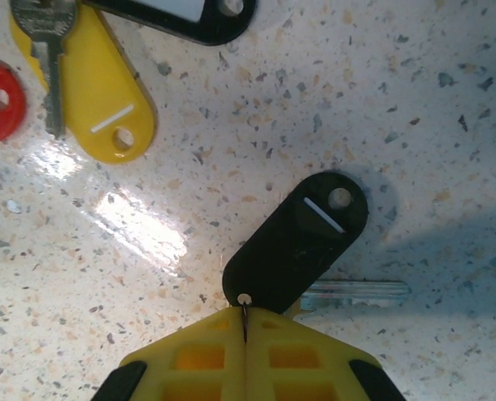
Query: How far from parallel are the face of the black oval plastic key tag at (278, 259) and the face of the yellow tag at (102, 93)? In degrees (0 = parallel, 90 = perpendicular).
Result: 9°
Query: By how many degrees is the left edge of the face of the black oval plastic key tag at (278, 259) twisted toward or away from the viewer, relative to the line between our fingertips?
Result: 9° away from the viewer
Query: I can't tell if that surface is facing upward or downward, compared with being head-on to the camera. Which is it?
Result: downward
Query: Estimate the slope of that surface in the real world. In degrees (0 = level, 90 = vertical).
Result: 6°
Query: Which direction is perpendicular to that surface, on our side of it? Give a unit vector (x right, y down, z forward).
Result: x=-0.14, y=0.18, z=-0.97
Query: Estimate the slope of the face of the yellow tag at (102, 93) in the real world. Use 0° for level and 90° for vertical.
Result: 4°
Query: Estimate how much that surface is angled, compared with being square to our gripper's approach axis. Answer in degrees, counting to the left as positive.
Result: 0
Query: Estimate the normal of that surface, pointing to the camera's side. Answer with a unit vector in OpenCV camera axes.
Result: x=0.01, y=0.25, z=-0.97
